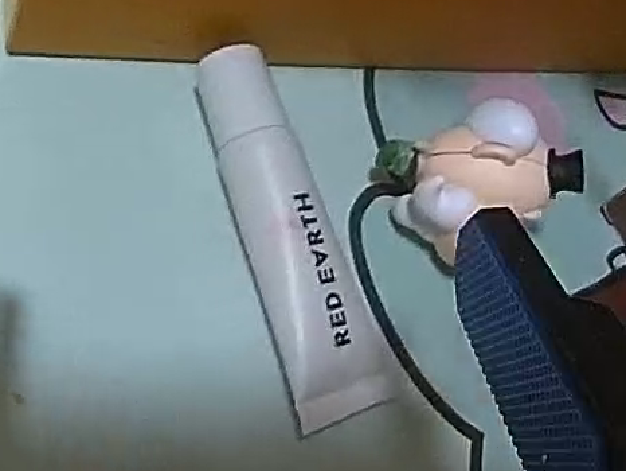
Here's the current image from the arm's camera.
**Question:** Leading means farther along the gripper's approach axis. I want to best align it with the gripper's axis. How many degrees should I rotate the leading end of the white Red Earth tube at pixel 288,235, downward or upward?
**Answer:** Turn it 47° down

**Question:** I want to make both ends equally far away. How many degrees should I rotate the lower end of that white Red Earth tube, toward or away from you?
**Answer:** Turn it 10° away from me

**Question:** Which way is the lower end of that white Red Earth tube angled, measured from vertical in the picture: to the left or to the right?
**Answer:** Right

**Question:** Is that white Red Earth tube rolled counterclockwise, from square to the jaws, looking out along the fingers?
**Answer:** Yes

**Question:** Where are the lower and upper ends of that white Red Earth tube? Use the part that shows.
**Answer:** 352,421 and 224,47

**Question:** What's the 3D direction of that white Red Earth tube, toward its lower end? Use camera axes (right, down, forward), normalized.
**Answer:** (0.33, 0.93, -0.15)

